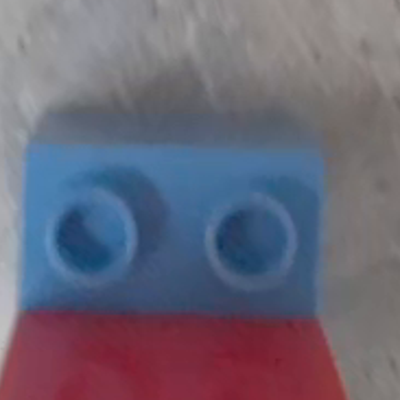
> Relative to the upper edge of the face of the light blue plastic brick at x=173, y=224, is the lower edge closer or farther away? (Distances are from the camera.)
Farther away
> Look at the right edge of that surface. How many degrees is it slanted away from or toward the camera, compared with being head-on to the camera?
1 degree away from the camera
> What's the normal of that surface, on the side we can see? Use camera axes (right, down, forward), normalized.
x=0.04, y=0.14, z=-0.99
